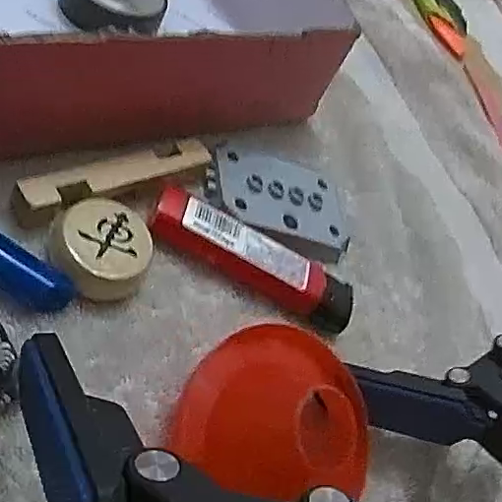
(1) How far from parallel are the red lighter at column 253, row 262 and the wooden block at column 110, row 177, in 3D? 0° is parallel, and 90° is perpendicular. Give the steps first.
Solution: Ends: left column 153, row 207; right column 350, row 319
Axis, right to left (right, down, forward): x=-0.85, y=-0.46, z=-0.27
Other ends: right column 210, row 150; left column 9, row 204
Other axis, left to right: x=0.67, y=-0.27, z=0.69
Result: 51 degrees
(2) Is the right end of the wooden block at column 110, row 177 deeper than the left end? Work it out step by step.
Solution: Ends: right column 210, row 150; left column 9, row 204
Axis, left to right (right, down, forward): x=0.67, y=-0.27, z=0.69
Result: yes
